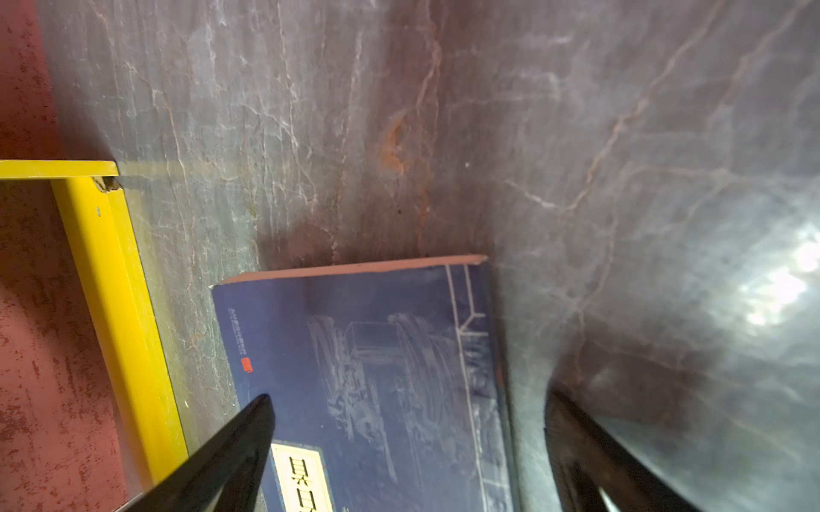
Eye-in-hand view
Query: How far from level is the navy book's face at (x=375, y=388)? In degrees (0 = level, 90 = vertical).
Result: 7°
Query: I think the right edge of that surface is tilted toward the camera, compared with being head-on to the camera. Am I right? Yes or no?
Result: yes
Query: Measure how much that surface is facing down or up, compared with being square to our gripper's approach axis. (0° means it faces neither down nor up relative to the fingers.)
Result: up by 13°
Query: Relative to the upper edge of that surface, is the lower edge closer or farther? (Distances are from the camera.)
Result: farther
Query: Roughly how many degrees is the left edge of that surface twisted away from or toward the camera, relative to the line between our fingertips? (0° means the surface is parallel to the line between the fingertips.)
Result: away by 25°
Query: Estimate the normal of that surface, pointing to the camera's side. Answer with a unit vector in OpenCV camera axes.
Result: (-0.40, 0.23, -0.89)
